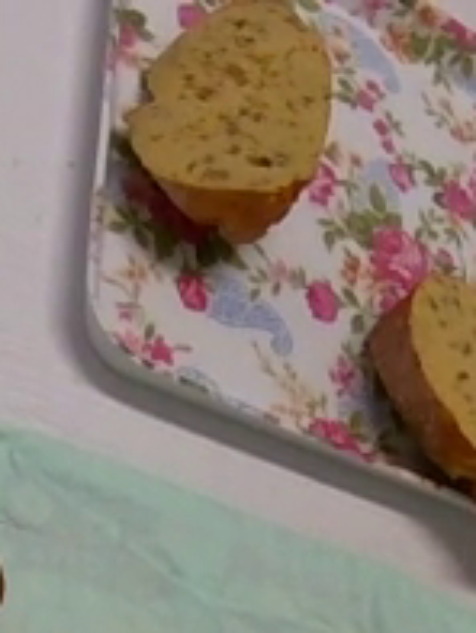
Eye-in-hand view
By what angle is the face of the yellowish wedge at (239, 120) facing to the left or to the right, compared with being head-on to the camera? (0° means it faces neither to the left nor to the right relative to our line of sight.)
0°.
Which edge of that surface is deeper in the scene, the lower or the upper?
Upper.
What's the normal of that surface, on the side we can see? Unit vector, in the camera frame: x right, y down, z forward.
(0.00, -0.78, -0.63)
